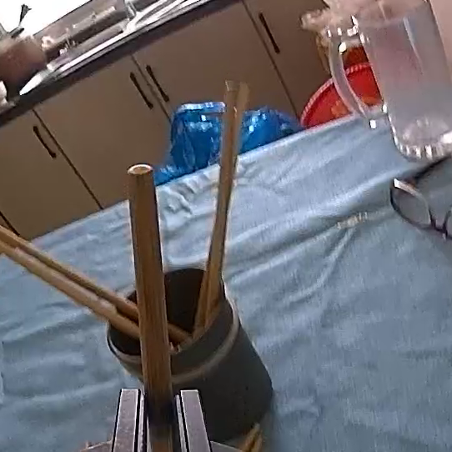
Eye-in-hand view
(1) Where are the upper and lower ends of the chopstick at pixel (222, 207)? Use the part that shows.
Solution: (236, 82) and (204, 333)
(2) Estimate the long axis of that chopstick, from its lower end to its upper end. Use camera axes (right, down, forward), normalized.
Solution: (0.13, -0.95, -0.30)
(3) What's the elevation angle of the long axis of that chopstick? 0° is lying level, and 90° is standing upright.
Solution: 55 degrees
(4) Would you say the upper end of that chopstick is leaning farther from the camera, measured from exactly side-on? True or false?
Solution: False
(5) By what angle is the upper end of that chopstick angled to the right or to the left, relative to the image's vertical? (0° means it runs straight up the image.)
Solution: 7 degrees right
